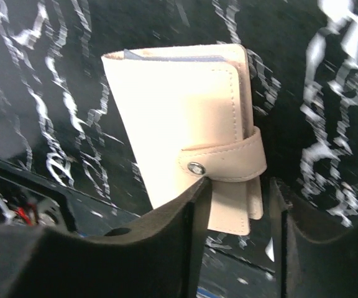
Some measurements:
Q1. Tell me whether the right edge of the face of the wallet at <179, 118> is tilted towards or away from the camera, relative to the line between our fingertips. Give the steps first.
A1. Normal (right, down, forward): x=-0.44, y=0.51, z=-0.74
Line between the fingertips: x=0.97, y=-0.01, z=-0.25
Result: towards

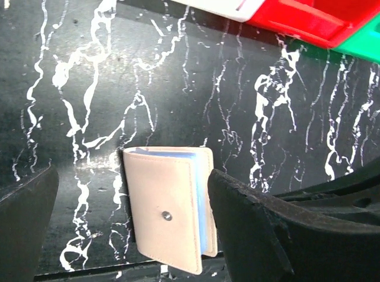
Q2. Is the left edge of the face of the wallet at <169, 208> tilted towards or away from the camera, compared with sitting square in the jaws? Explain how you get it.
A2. Normal (right, down, forward): x=-0.51, y=0.24, z=-0.83
Line between the fingertips: x=0.98, y=0.00, z=0.21
Result: away

